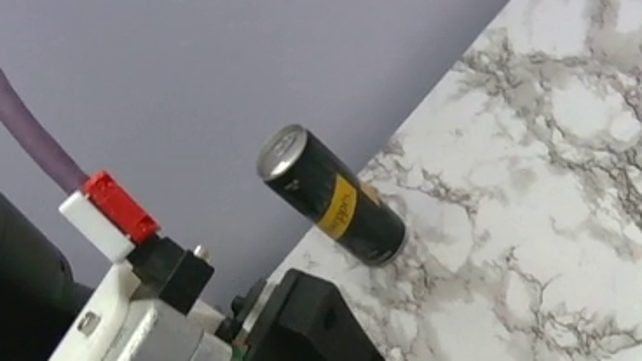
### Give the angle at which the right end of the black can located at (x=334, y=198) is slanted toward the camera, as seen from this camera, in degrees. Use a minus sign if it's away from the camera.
-33

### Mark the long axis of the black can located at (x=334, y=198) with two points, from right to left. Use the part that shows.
(x=394, y=255) and (x=271, y=137)

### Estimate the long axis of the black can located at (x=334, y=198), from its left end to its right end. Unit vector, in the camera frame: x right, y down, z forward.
x=0.62, y=0.59, z=0.51

